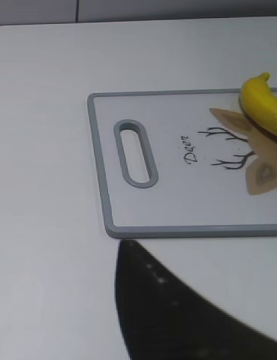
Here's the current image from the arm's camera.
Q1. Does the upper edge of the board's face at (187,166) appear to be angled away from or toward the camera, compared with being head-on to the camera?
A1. Away.

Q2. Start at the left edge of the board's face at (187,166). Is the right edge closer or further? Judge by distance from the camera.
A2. Further.

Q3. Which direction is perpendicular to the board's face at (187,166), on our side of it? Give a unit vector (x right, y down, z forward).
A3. x=0.17, y=-0.62, z=-0.76

